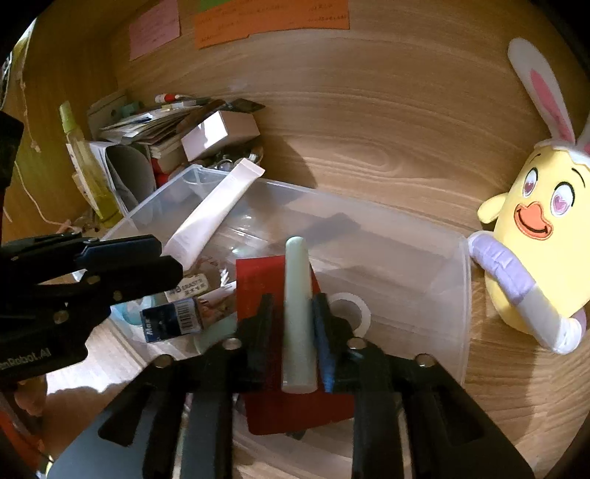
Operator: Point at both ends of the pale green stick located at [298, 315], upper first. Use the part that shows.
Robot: [297, 236] and [299, 394]
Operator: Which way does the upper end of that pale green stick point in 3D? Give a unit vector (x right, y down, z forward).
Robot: x=-0.01, y=-0.71, z=0.70
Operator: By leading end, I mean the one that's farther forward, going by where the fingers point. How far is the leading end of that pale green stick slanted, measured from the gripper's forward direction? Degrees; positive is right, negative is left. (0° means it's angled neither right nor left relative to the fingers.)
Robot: 0
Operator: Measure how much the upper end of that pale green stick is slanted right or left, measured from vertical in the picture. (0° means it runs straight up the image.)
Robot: Left by 1 degree
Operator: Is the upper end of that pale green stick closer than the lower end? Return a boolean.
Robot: False
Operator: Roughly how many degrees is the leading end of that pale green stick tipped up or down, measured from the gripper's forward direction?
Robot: Up by 32 degrees
